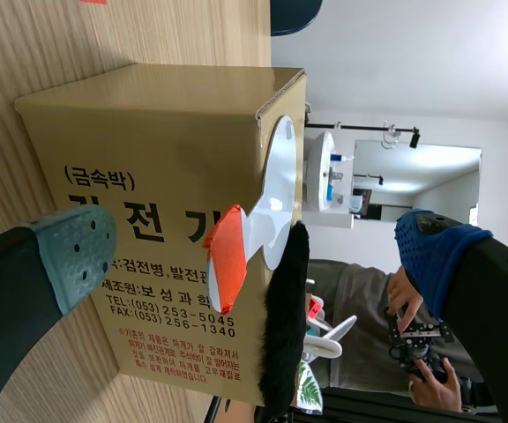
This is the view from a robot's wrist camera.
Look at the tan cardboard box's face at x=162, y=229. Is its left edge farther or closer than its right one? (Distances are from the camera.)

farther

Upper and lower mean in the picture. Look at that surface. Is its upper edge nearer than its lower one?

yes

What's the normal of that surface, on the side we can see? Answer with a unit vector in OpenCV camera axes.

[-0.30, 0.50, -0.81]

